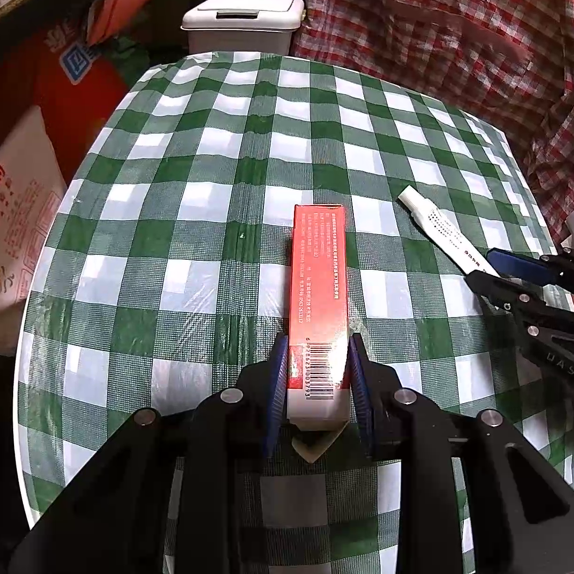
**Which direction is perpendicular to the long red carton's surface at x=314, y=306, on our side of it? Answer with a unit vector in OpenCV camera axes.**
x=0.00, y=-0.39, z=-0.92

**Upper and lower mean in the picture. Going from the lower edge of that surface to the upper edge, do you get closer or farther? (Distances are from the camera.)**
Farther

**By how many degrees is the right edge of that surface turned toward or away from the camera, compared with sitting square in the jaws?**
5° away

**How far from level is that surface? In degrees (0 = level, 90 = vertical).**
7°

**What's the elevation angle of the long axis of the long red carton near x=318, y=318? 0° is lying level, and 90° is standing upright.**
1°

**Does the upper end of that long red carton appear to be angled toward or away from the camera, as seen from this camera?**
Away

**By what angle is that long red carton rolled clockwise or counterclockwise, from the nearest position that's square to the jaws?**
0°

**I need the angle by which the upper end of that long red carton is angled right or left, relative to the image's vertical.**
0°

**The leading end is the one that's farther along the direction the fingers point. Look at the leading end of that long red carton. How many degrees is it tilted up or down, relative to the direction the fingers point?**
48° up

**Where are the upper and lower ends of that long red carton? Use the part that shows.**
x=319, y=205 and x=318, y=430

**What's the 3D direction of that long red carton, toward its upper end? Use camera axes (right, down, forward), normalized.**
x=0.05, y=-0.92, z=0.39

